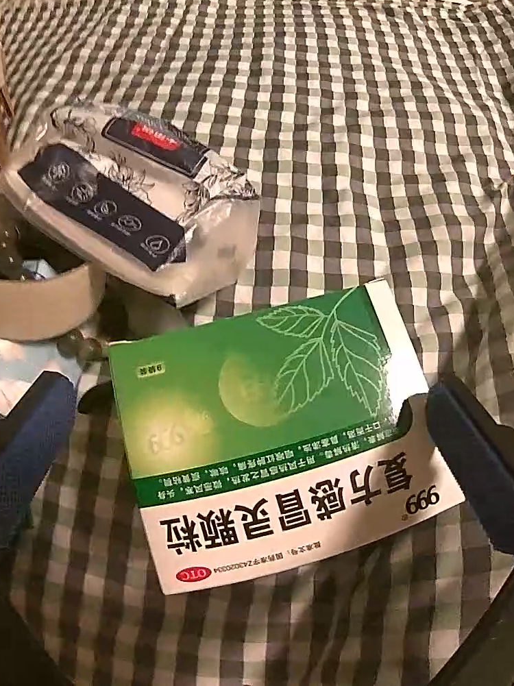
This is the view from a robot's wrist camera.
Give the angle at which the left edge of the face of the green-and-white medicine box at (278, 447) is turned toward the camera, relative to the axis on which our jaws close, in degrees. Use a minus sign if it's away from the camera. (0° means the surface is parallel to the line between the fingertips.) -2
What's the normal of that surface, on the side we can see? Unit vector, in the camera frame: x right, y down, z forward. (-0.02, -0.27, -0.96)
